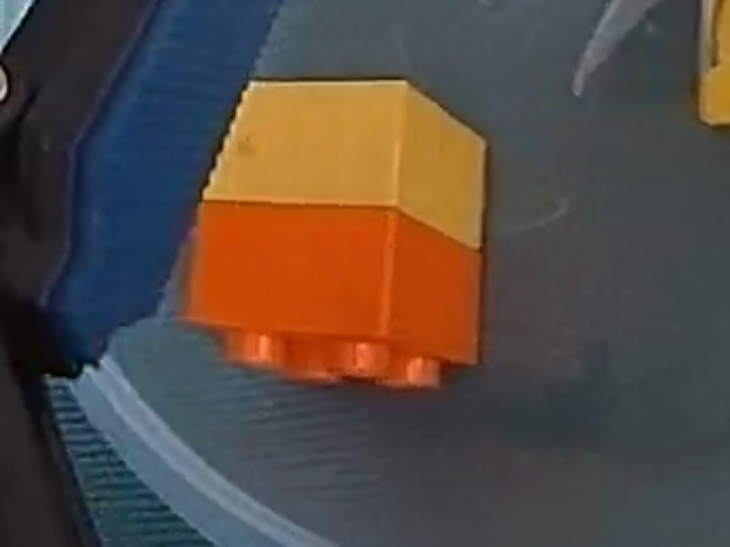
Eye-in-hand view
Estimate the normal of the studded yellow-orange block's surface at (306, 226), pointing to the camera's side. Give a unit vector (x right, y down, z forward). x=-0.45, y=-0.17, z=-0.87
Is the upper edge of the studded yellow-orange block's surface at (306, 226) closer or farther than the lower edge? Farther.
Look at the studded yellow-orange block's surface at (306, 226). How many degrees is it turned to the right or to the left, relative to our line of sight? 30 degrees left.
